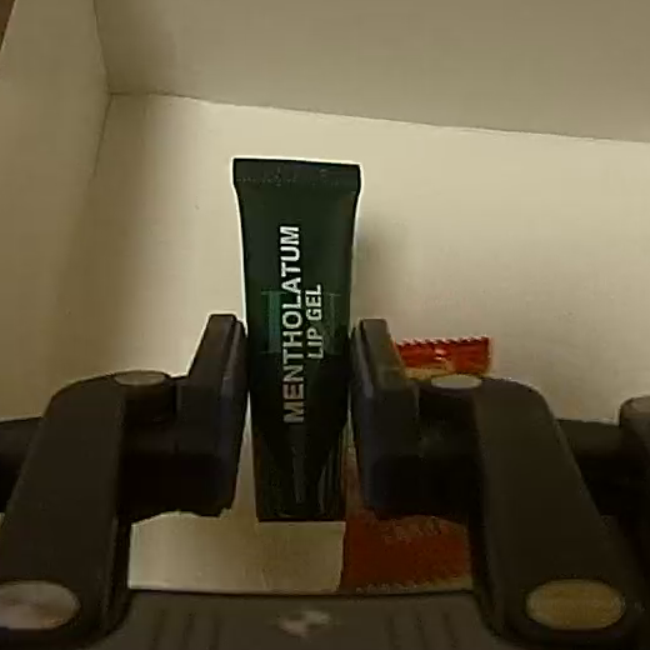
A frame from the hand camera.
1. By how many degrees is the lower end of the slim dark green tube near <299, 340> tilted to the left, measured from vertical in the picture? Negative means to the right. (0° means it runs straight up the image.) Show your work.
Ends: lower <298, 519>; upper <300, 159>
Result: 0
